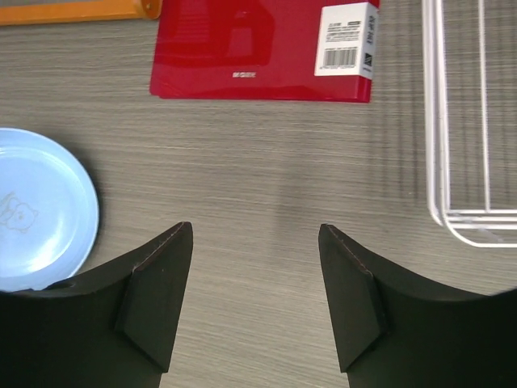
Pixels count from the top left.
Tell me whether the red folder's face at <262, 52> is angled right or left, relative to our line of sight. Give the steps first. Normal (right, down, forward): [-0.30, -0.04, -0.95]
Result: left
